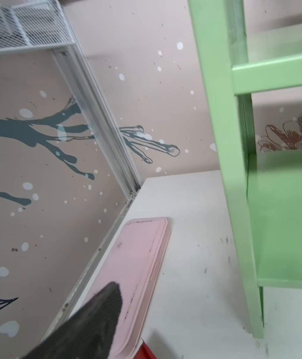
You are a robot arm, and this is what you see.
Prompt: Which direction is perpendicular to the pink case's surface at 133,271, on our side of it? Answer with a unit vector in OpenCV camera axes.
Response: x=-0.32, y=-0.80, z=-0.51

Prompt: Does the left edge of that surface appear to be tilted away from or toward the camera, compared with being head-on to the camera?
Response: Away from the camera

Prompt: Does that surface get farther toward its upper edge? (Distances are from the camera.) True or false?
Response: True

